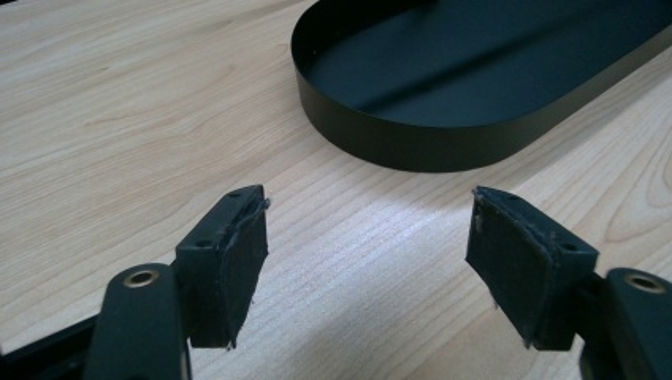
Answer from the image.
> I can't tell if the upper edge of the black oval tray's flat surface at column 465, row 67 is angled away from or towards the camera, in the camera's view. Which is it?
Away
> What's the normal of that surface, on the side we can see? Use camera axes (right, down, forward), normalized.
[-0.07, -0.58, -0.81]
